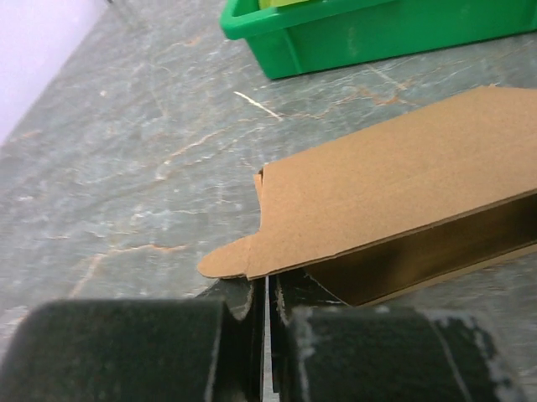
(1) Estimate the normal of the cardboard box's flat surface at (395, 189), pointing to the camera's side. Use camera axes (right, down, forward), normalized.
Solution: x=-0.35, y=-0.86, z=-0.37
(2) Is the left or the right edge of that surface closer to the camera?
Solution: the right edge
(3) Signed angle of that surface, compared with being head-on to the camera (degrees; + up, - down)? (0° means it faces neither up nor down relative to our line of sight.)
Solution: 63
